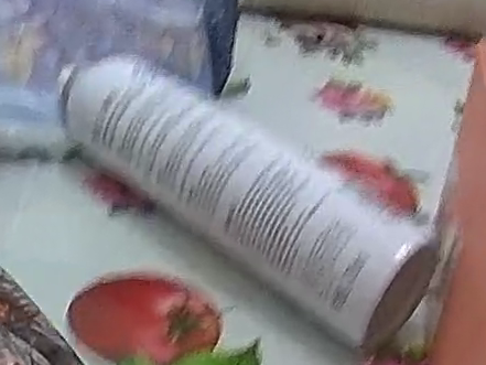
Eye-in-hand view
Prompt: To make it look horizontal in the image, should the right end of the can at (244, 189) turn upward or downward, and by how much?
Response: turn it up by 35 degrees

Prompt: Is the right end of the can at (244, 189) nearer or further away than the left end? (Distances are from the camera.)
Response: nearer

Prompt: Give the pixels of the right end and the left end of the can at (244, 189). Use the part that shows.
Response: (412, 315) and (69, 72)

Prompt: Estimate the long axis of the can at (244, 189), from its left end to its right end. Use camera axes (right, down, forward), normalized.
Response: x=0.71, y=0.49, z=-0.51

